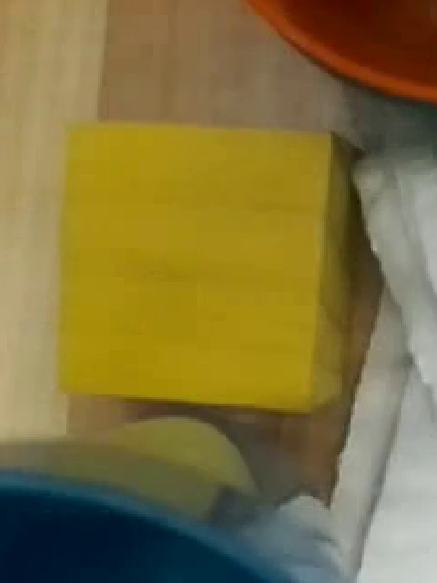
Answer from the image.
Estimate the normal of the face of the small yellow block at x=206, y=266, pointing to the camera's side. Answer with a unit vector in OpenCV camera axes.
[-0.23, -0.08, -0.97]
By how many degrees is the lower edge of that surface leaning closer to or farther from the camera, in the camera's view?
closer by 6°
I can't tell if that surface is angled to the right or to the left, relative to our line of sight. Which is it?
left
